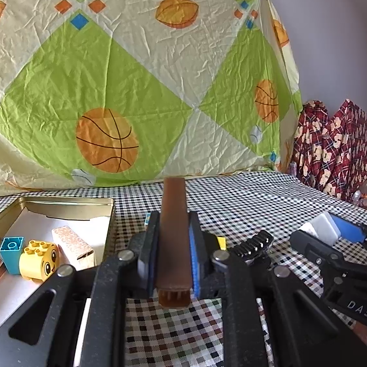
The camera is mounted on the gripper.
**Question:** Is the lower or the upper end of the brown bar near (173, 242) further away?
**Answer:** upper

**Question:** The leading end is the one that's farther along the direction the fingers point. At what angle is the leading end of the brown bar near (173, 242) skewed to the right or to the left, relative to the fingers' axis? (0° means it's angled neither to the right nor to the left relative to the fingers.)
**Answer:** 1° right

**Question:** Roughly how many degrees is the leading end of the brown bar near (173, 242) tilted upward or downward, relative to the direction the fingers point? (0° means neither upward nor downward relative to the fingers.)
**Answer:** 15° up

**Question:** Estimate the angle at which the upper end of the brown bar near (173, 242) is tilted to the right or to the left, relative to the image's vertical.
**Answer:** 1° right

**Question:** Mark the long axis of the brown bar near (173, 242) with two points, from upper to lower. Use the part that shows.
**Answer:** (174, 177) and (172, 307)

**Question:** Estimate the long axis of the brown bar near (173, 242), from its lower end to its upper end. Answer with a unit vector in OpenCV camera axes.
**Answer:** (-0.03, -0.57, 0.82)

